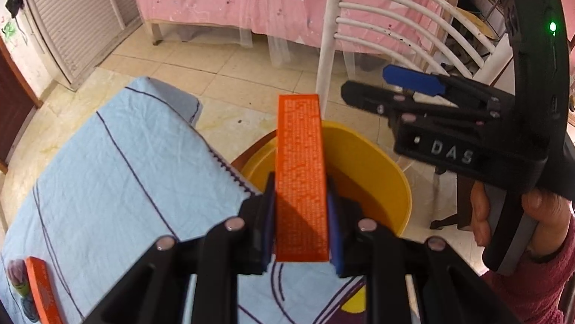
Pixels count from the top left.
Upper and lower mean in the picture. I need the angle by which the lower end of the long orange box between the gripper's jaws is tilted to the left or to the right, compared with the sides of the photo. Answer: Right by 1 deg
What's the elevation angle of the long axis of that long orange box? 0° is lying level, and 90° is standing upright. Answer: 5 deg
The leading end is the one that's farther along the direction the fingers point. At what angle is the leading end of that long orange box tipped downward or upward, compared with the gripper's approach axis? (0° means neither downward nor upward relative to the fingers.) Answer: Up by 45 deg
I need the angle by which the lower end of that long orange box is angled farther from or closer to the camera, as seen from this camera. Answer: Closer by 20 deg
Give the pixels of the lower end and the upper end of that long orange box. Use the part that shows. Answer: (301, 262) and (298, 94)
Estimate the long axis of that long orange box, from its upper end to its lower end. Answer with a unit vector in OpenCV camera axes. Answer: (-0.01, 0.93, -0.36)
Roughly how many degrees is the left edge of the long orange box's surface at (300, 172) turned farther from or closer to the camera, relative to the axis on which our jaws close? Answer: 0 deg
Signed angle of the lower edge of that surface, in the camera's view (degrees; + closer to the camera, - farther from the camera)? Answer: 19
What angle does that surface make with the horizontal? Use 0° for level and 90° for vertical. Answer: 5 deg
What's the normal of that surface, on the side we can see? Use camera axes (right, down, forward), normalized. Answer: (-0.04, -0.36, -0.93)
